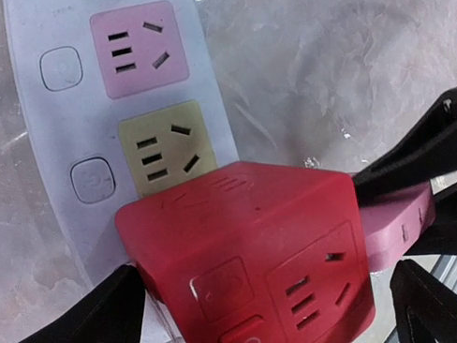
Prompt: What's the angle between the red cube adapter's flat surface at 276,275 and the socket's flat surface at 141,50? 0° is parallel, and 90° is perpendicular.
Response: 2 degrees.

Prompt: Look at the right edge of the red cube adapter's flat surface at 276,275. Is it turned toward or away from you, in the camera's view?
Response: Away from me.

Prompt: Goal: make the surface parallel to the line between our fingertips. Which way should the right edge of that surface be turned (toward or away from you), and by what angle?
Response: Turn it 32 degrees toward me.

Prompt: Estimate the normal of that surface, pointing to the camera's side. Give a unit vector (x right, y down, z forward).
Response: [0.44, 0.06, -0.90]

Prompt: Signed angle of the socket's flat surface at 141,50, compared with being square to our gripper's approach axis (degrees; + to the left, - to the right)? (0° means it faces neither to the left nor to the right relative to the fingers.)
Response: -34

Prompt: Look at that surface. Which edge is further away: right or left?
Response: The right edge.

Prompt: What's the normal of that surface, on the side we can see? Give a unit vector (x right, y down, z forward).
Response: [0.42, 0.09, -0.90]

